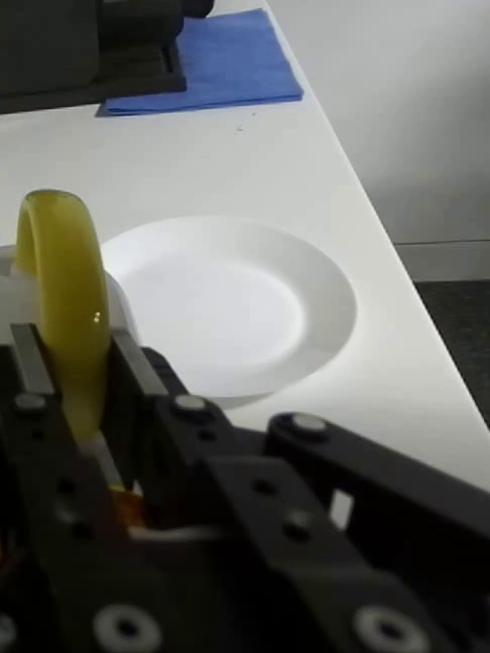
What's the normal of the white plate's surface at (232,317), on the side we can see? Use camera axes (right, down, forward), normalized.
(0.08, -0.73, -0.68)

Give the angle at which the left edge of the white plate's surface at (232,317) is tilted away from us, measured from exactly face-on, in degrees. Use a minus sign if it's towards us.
-6

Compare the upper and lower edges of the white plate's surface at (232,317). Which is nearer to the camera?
Lower.

